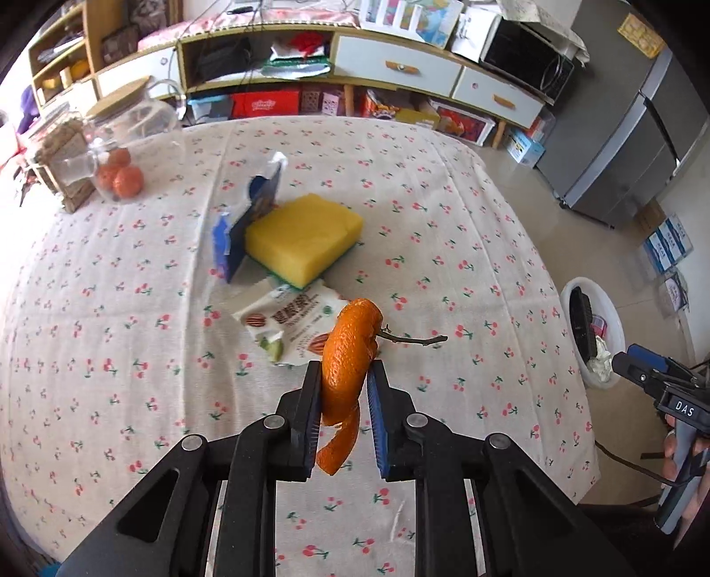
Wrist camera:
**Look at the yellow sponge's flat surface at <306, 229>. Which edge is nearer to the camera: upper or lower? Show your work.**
Normal (right, down, forward): x=0.25, y=-0.62, z=-0.75
Result: Lower.

